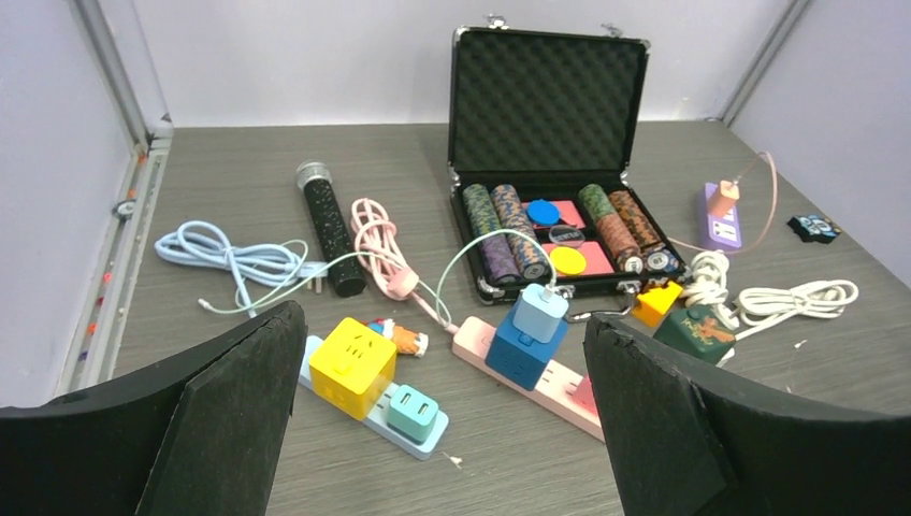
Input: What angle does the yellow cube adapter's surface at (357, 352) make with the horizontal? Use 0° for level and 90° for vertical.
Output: 2 deg
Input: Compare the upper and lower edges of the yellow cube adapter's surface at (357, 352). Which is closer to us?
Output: the lower edge
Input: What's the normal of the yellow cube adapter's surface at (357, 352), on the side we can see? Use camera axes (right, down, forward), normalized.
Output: (0.15, -0.66, -0.74)
